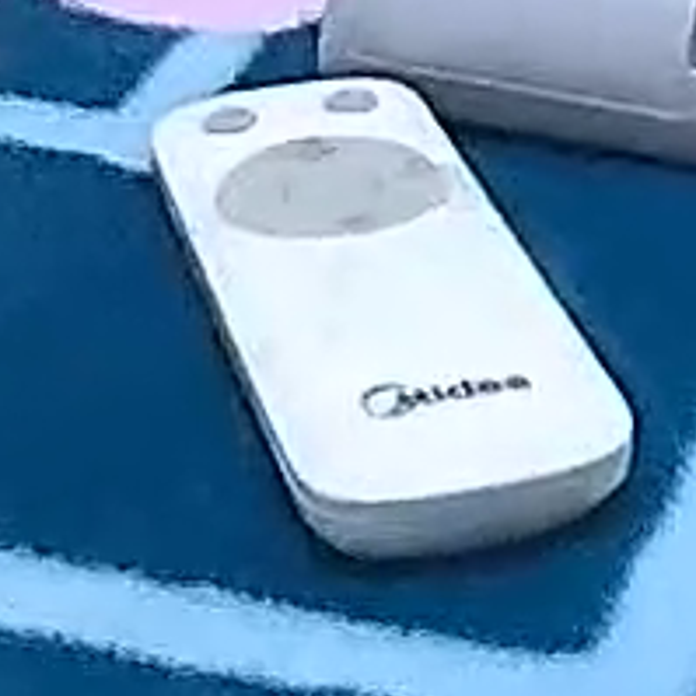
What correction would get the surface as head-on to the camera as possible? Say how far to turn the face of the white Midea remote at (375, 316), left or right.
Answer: Turn it 6° right
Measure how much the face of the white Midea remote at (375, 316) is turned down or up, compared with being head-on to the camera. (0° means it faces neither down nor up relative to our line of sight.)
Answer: 60° up
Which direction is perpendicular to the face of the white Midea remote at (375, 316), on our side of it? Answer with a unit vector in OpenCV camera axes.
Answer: [-0.06, -0.86, -0.51]
